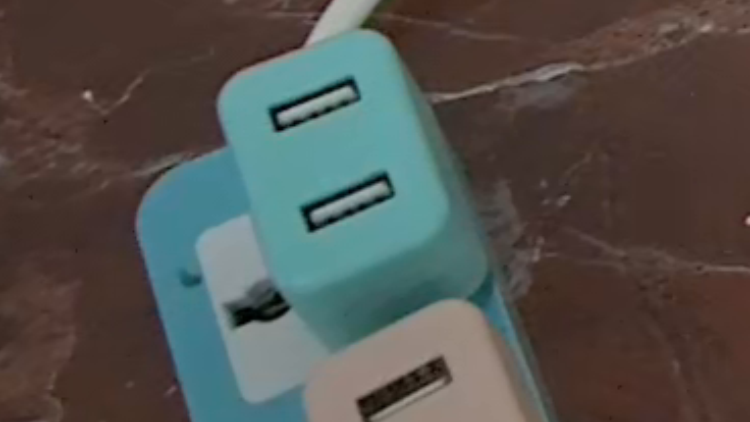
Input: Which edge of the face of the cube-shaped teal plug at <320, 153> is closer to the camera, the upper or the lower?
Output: lower
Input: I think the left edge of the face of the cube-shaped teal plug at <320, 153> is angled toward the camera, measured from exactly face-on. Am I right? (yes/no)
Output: no
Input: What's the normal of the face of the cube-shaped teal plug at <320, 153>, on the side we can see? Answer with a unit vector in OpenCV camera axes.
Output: x=-0.25, y=-0.31, z=-0.92
